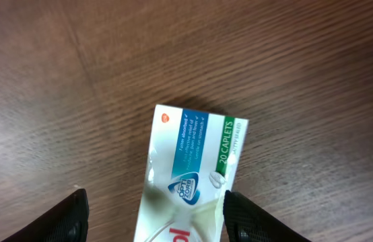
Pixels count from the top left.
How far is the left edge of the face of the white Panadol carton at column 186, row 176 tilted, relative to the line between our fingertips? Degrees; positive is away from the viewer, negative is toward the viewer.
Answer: 2
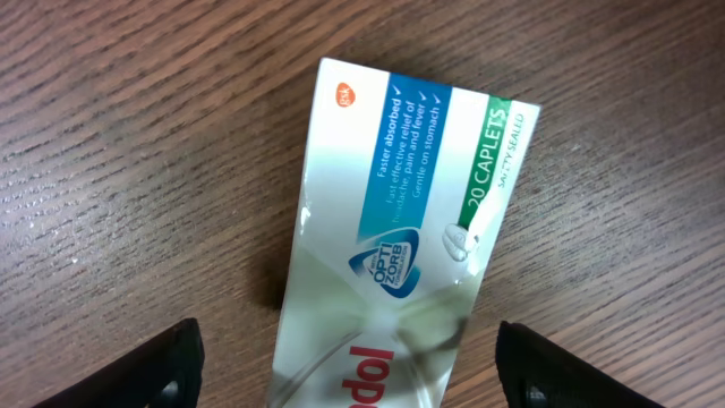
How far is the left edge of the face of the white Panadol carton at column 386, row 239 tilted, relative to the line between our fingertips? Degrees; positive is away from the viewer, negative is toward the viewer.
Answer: -3
